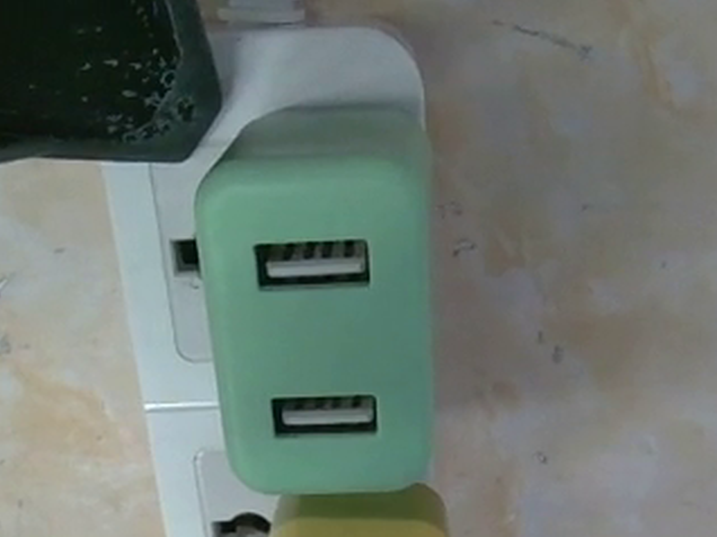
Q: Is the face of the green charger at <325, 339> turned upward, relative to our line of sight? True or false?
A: False.
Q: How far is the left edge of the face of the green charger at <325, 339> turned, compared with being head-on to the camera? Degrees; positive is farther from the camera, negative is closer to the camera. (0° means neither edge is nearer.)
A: 4
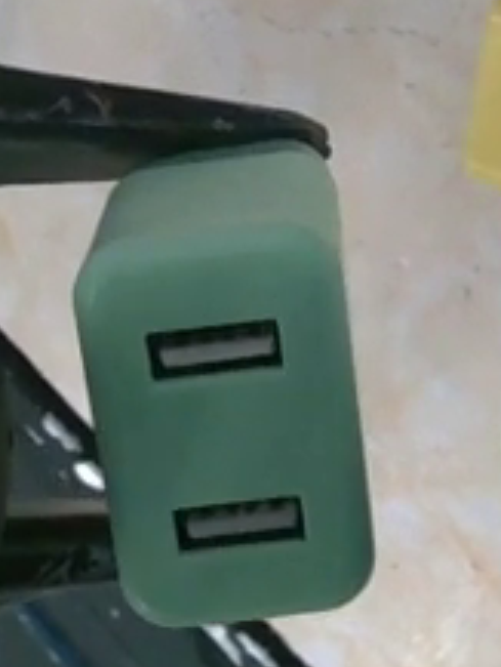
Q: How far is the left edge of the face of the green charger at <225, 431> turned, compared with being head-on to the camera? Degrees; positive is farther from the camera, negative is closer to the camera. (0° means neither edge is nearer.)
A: 4
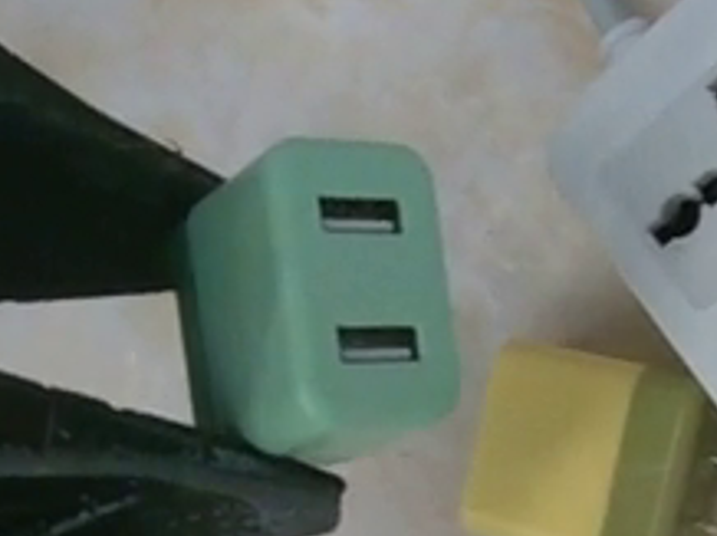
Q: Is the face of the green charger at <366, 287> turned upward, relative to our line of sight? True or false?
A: True.
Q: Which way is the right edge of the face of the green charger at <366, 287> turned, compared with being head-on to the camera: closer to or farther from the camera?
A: Farther.
